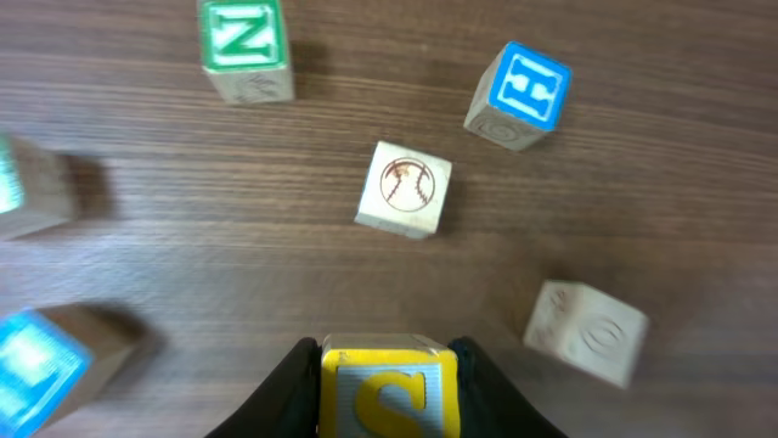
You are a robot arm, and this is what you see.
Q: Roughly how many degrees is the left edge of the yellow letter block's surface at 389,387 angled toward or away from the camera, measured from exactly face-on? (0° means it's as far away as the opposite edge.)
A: toward by 7 degrees
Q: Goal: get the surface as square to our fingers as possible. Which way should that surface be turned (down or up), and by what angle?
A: turn it down by 31 degrees
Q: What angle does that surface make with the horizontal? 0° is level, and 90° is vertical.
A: 2 degrees
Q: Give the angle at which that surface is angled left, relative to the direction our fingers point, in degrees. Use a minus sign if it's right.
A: -7
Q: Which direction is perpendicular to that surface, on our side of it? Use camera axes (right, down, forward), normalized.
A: [0.11, -0.09, -0.99]
